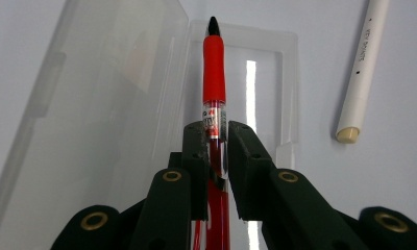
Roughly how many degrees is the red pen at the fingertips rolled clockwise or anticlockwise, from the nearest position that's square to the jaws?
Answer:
Anticlockwise by 1 deg
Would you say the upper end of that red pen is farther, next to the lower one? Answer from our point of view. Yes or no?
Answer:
Yes
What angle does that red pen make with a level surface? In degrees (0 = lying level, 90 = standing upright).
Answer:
3 deg
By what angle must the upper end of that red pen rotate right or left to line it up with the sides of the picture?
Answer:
Turn it right by 2 deg
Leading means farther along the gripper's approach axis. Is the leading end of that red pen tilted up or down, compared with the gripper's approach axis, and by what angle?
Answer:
Up by 59 deg
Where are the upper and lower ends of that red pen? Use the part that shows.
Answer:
(x=212, y=17) and (x=221, y=249)
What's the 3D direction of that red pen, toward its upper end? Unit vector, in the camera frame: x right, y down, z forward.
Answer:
x=-0.03, y=-0.97, z=0.23
